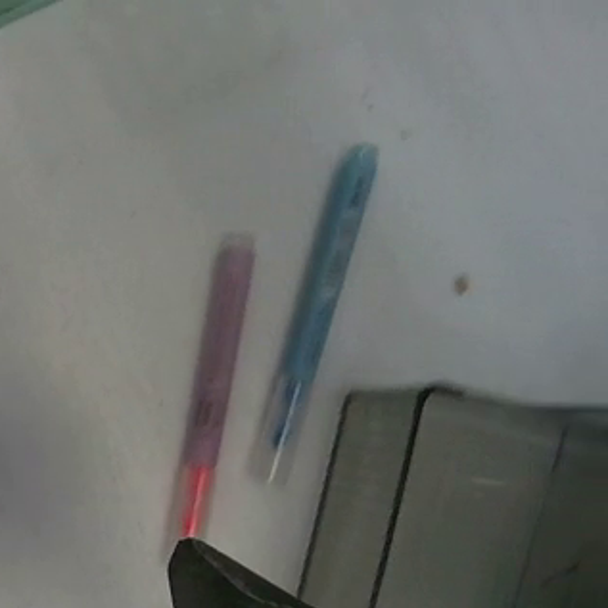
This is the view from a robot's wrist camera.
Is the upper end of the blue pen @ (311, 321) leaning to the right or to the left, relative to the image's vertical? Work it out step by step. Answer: Ends: upper (365, 144); lower (263, 479)
Result: To the right
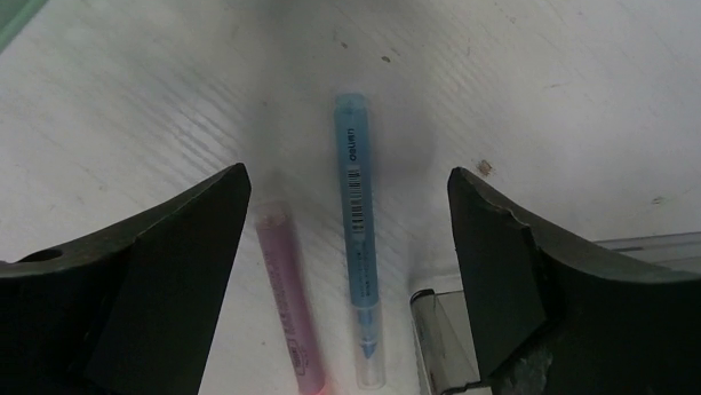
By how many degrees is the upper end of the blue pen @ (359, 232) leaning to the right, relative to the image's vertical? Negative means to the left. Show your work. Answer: Ends: upper (348, 94); lower (372, 388)
Result: -5
